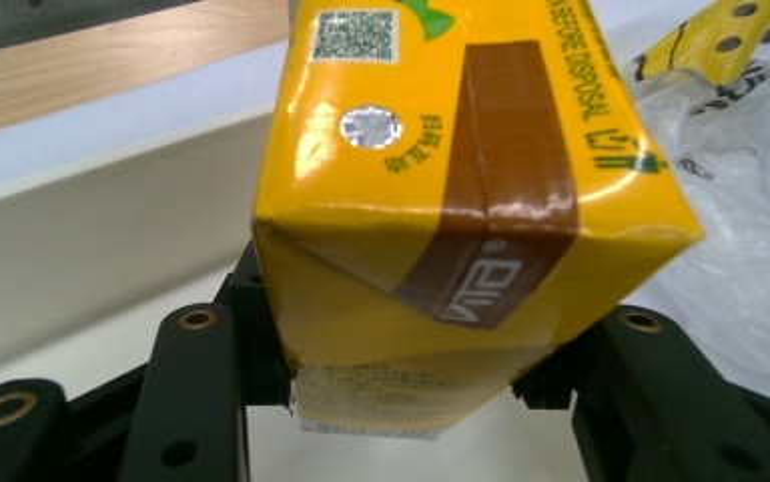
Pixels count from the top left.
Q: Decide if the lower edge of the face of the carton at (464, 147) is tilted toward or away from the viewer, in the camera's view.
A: toward
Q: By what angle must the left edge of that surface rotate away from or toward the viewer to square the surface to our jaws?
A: turn it 1° away from the viewer
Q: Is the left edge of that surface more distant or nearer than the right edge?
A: nearer
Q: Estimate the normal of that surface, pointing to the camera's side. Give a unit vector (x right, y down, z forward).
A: [0.10, -0.46, -0.88]
